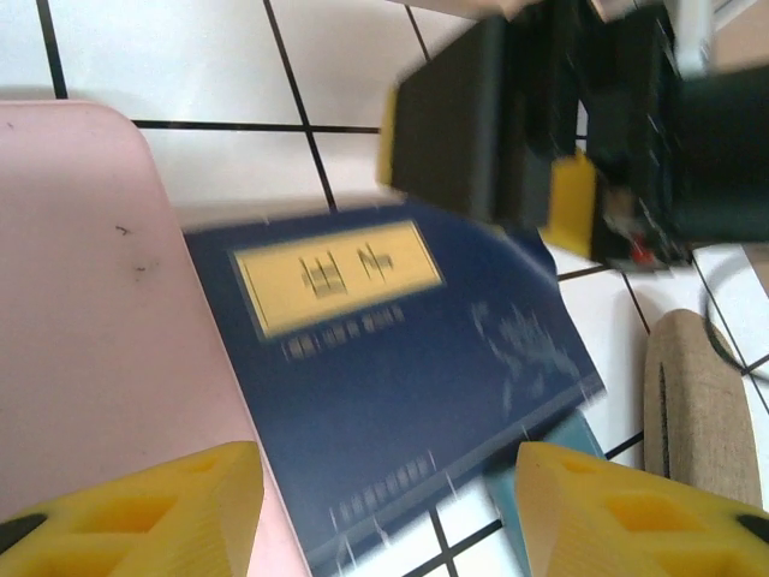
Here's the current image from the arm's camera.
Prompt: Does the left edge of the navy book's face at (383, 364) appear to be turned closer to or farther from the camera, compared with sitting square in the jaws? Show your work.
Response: Normal (right, down, forward): x=0.44, y=-0.36, z=-0.82
Line between the fingertips: x=1.00, y=0.00, z=0.00
Result: closer

